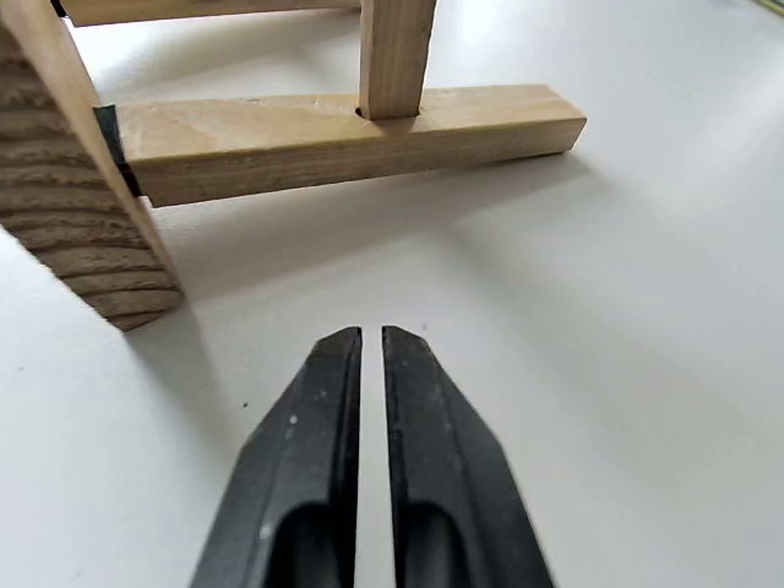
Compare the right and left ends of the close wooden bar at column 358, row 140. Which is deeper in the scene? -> right
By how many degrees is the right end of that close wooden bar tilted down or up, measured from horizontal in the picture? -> 5 degrees up
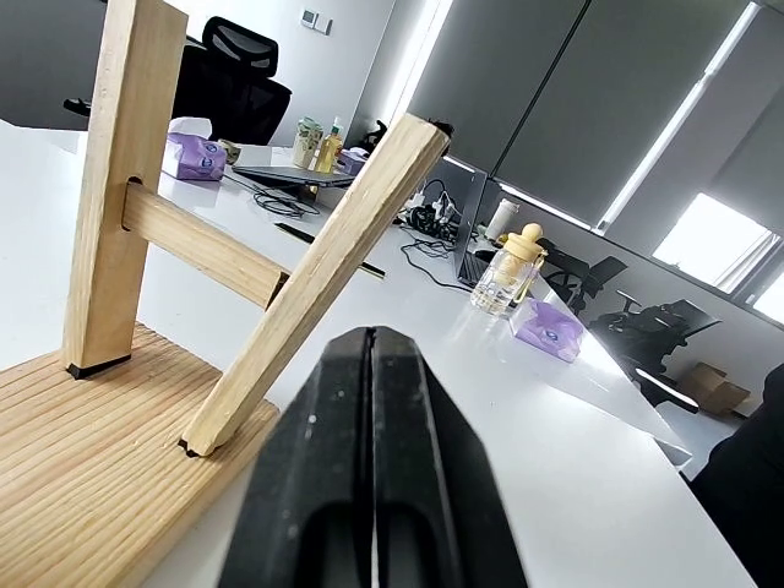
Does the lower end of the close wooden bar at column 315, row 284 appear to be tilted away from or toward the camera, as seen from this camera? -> away
